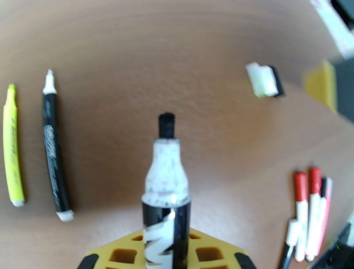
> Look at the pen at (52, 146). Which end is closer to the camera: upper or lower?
The lower end.
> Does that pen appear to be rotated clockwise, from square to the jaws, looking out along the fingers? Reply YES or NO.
NO
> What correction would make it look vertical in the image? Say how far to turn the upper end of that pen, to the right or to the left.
Turn it to the right by 6 degrees.
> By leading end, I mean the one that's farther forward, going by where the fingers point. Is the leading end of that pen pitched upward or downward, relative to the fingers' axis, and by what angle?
Upward by 57 degrees.
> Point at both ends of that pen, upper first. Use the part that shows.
(50, 69) and (67, 221)
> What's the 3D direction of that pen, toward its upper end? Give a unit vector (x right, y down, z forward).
x=-0.20, y=-0.97, z=0.11
